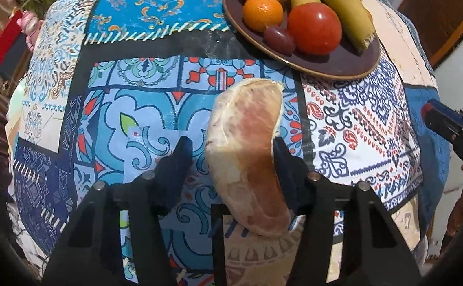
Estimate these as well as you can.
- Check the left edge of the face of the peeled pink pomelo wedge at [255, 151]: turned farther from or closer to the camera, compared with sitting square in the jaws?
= closer to the camera
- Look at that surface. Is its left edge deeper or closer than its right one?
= closer
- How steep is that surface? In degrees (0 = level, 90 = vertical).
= 13°
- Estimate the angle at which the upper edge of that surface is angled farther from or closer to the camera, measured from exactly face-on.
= farther from the camera by 5°
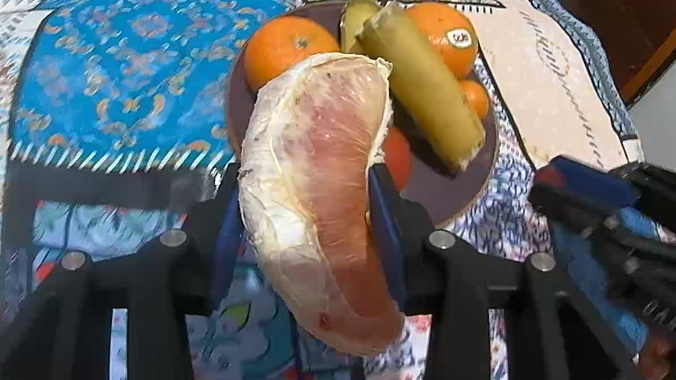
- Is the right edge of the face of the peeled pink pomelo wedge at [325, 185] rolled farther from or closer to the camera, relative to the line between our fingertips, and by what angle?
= farther from the camera by 16°
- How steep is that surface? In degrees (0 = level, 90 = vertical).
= 12°
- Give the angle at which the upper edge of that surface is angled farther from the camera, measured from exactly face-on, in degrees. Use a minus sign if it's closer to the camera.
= 12
